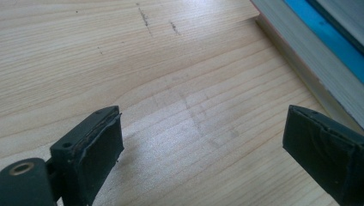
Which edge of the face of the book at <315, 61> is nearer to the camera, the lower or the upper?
Upper
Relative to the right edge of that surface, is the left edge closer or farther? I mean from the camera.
Farther
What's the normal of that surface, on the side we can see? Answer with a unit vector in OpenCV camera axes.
(-0.87, 0.34, -0.34)
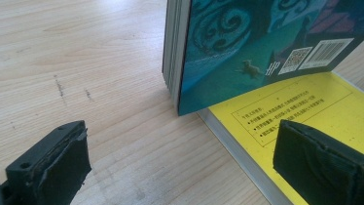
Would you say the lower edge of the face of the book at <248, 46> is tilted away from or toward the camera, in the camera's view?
Away
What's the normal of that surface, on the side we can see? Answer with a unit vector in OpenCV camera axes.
(0.45, 0.65, -0.62)
